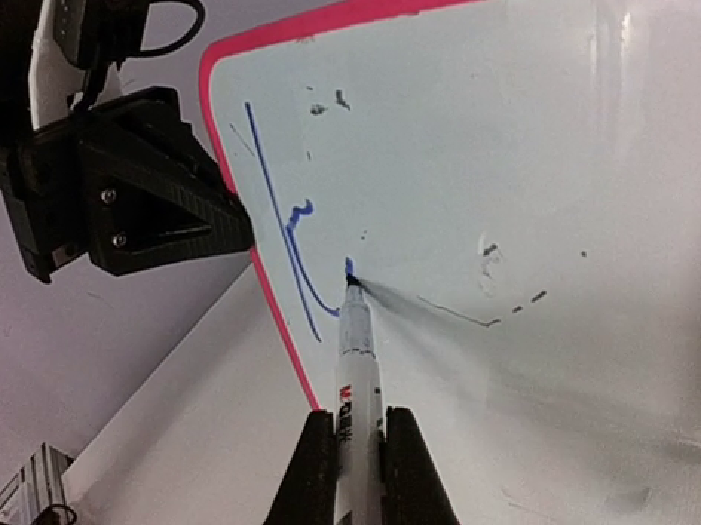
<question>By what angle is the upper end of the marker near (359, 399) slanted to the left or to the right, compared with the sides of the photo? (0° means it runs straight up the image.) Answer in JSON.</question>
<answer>{"direction": "left", "degrees": 1}</answer>
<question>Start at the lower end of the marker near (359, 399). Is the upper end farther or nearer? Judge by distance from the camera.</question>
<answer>farther</answer>
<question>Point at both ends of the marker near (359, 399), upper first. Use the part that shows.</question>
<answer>(356, 274) and (363, 524)</answer>
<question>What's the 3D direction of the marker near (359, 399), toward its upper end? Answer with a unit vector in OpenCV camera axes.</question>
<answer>[0.00, -0.43, 0.90]</answer>
